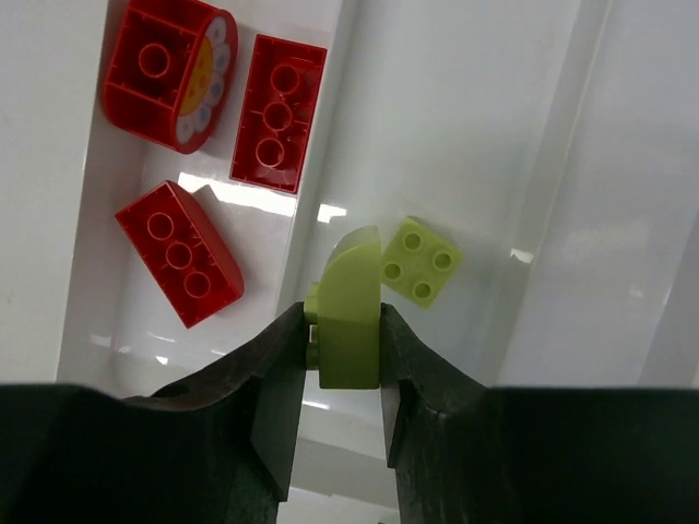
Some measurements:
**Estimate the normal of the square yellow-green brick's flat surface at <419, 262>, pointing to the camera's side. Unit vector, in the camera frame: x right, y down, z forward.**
[-0.04, 0.15, -0.99]

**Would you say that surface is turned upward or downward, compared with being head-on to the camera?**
down

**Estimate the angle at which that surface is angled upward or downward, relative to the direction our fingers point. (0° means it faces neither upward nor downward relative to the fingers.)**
up by 42 degrees

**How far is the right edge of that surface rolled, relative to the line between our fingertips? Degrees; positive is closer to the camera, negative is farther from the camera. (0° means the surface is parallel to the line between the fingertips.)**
0

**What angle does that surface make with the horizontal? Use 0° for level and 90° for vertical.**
4 degrees

